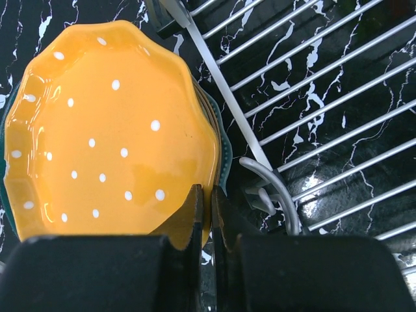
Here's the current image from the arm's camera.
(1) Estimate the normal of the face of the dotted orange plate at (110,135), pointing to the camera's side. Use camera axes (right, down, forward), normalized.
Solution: x=-0.39, y=0.08, z=-0.92
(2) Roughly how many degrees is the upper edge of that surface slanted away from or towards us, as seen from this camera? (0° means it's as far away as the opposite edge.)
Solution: 2 degrees towards.
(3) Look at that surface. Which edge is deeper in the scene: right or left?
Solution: Left.
